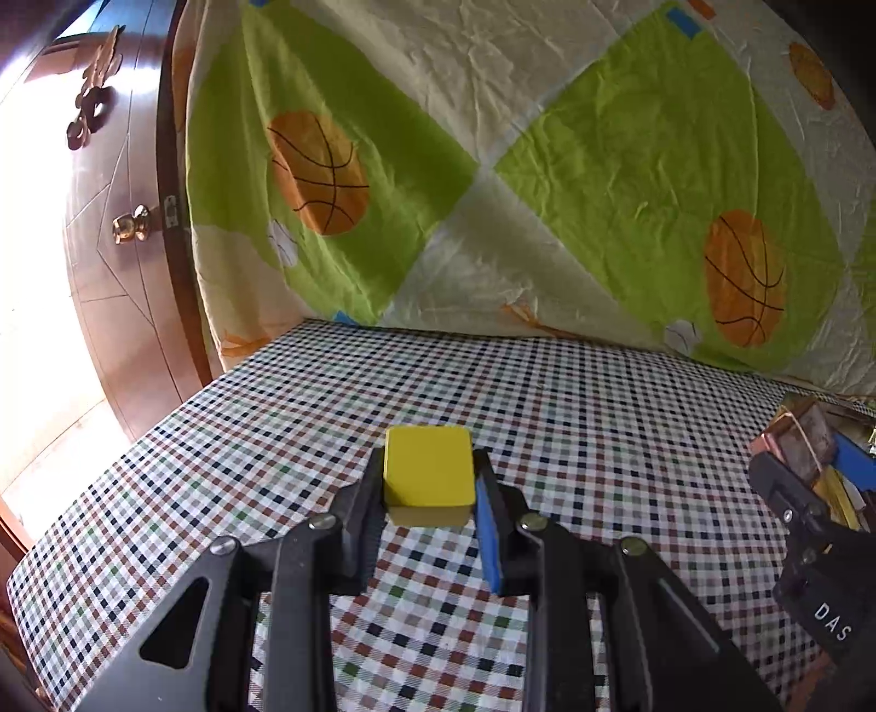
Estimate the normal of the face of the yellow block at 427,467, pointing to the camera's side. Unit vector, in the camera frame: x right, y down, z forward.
(0.02, -0.66, -0.75)
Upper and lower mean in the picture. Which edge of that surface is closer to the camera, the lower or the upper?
lower
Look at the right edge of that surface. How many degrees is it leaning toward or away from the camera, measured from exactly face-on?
0 degrees
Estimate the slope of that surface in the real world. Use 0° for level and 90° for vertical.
22 degrees
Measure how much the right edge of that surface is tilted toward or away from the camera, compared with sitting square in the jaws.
1 degree toward
